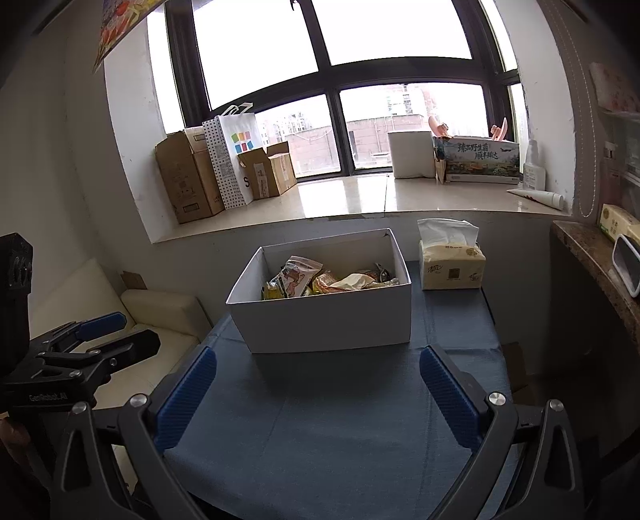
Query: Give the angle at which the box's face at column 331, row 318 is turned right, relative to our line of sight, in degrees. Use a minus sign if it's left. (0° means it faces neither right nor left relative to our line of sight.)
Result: -3
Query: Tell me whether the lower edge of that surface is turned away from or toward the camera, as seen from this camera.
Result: away
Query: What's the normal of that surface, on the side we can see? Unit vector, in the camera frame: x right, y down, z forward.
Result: [-0.08, 0.48, -0.87]
